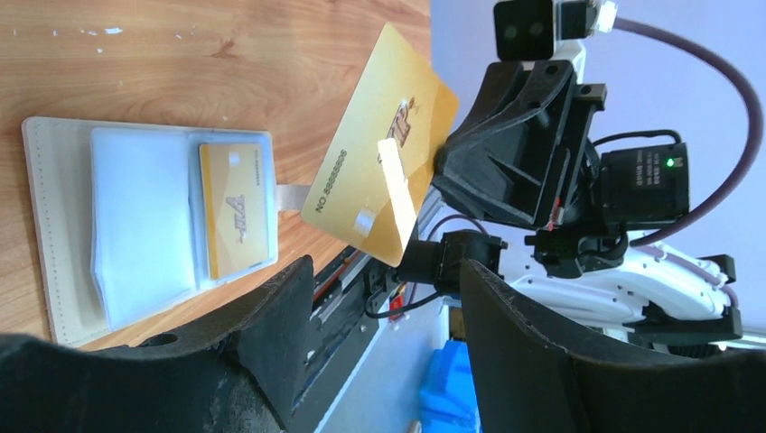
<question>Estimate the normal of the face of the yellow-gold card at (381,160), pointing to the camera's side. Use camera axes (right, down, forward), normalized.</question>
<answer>(0.64, 0.08, -0.77)</answer>
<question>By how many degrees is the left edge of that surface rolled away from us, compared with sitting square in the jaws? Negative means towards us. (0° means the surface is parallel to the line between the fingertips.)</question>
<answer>-40</answer>
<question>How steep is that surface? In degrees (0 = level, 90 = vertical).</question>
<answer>28 degrees.</answer>
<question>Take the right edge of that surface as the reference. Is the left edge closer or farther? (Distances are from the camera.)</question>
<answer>Closer.</answer>
